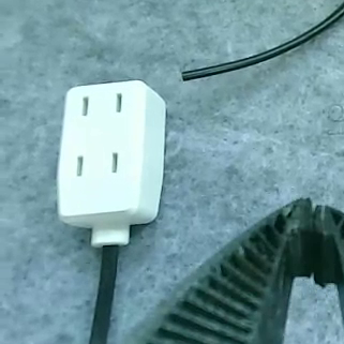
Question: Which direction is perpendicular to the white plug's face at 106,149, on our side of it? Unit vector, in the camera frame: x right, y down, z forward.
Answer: x=-0.36, y=-0.24, z=-0.90

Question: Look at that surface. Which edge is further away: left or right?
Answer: Left.

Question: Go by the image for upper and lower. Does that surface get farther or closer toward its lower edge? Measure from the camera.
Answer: Closer.

